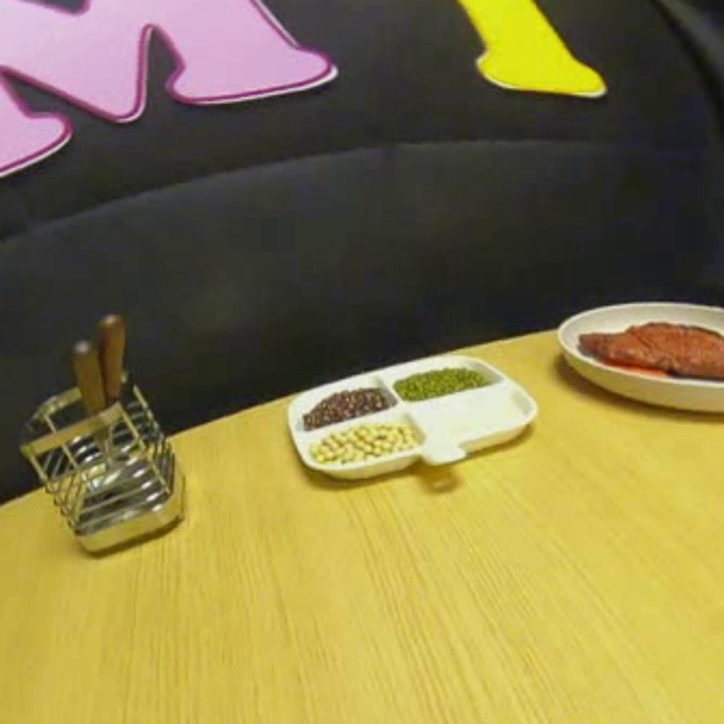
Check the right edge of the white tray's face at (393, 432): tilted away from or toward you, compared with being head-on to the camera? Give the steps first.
Normal (right, down, forward): (-0.27, -0.90, -0.35)
Result: toward
